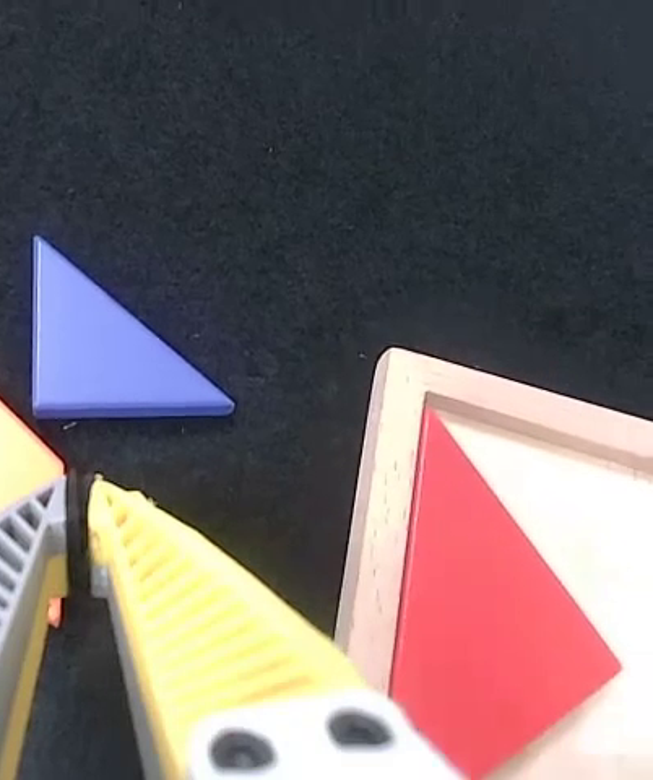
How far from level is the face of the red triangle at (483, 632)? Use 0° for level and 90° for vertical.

2 deg

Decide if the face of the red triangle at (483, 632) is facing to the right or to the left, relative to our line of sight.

right

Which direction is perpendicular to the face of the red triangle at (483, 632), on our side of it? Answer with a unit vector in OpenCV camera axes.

x=0.33, y=-0.38, z=-0.86

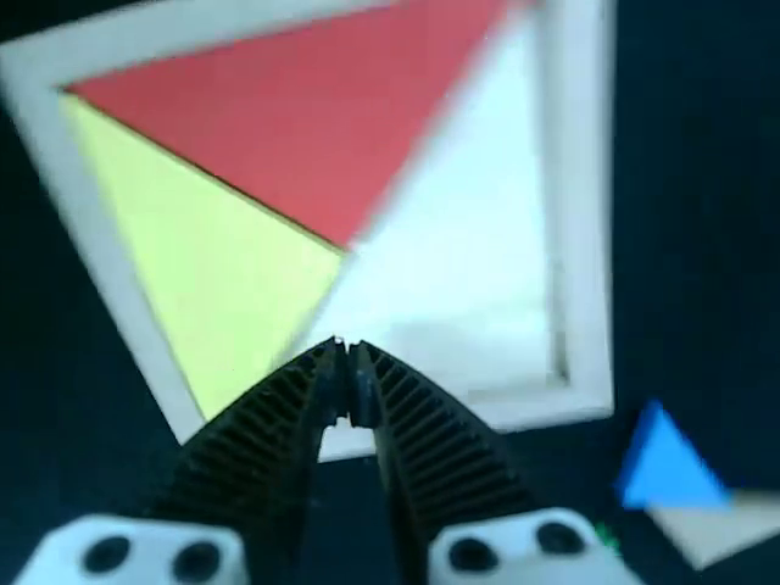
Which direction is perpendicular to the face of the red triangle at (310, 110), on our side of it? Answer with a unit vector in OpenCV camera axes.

x=0.03, y=0.40, z=-0.91

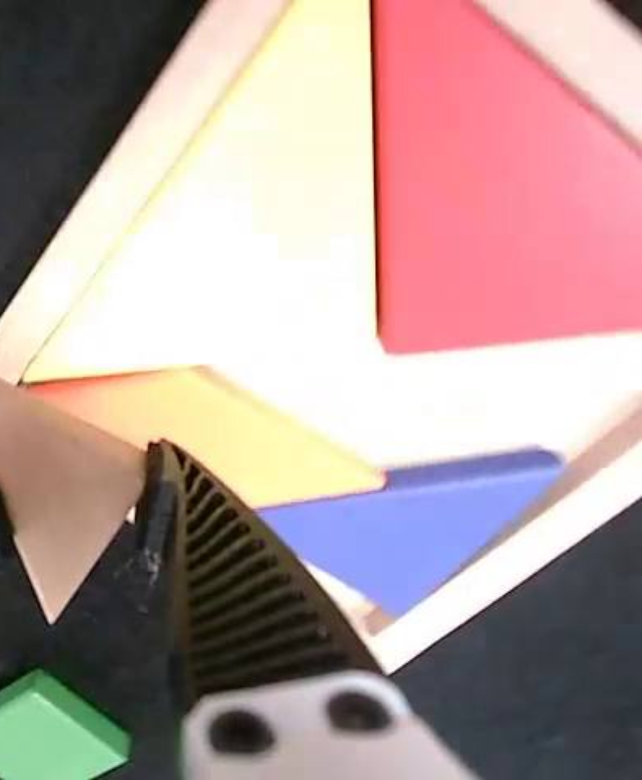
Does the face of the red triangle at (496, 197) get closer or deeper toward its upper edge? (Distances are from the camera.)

closer

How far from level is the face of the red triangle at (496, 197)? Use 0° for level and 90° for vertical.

2 deg

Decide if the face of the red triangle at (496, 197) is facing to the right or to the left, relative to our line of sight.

right

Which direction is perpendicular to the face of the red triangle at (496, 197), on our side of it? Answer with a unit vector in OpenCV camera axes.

x=0.16, y=0.50, z=-0.85

